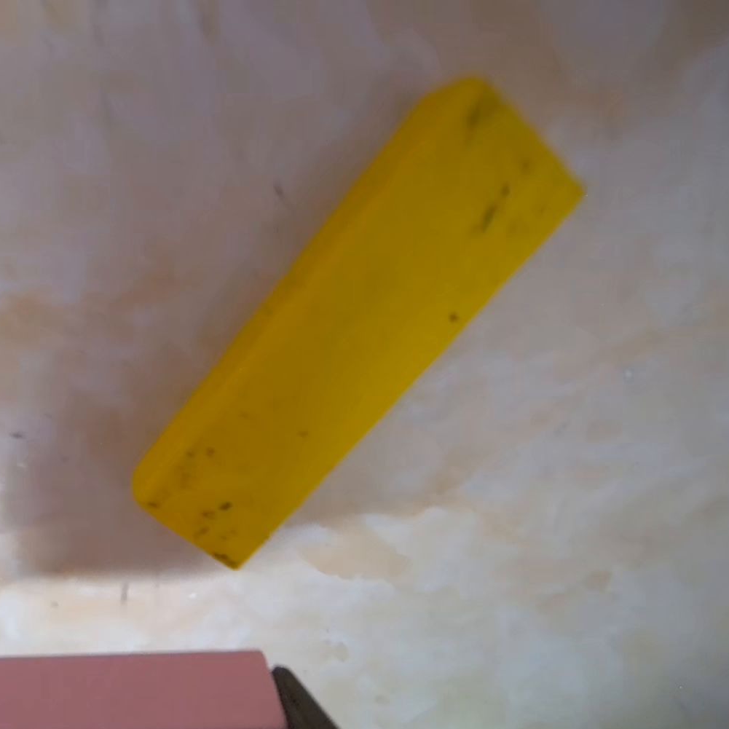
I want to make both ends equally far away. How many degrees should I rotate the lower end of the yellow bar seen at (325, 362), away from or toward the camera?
turn it away from the camera by 5 degrees
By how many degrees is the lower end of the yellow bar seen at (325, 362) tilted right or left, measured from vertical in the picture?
left by 40 degrees
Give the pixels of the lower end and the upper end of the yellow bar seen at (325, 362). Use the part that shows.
(178, 540) and (534, 109)
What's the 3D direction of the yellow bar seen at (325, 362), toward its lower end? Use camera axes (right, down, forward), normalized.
(-0.62, 0.78, -0.11)
